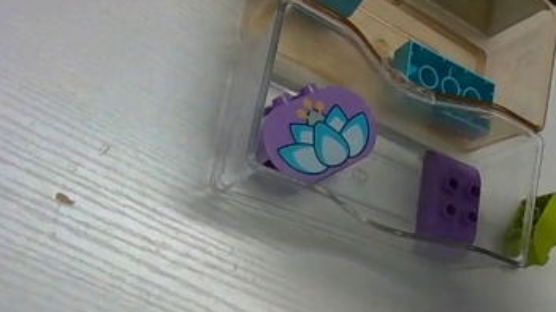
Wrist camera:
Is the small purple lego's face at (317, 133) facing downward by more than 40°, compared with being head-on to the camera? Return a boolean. False
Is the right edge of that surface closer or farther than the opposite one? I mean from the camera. Farther
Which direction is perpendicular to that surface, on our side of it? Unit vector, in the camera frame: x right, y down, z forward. (0.35, -0.26, -0.90)
